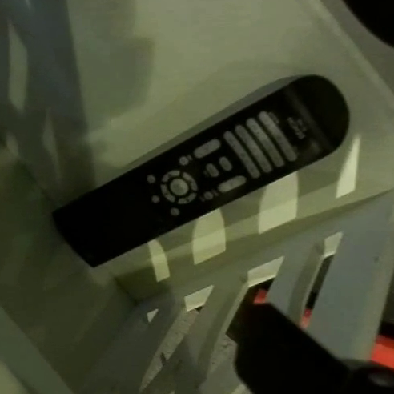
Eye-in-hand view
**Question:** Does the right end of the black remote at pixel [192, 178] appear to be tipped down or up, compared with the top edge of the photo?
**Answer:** Up.

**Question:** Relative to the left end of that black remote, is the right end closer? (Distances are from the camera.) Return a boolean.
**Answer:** True

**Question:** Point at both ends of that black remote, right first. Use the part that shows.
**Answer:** [343, 98] and [67, 244]

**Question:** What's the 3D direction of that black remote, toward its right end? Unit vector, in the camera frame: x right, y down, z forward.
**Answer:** x=0.75, y=-0.38, z=-0.54

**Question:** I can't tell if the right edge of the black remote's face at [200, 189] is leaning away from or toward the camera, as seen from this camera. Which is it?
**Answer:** Toward.

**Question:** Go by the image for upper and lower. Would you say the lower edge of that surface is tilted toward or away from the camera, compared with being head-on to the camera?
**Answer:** Away.

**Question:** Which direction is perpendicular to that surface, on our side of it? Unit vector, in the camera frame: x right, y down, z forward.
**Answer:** x=-0.38, y=0.42, z=-0.83

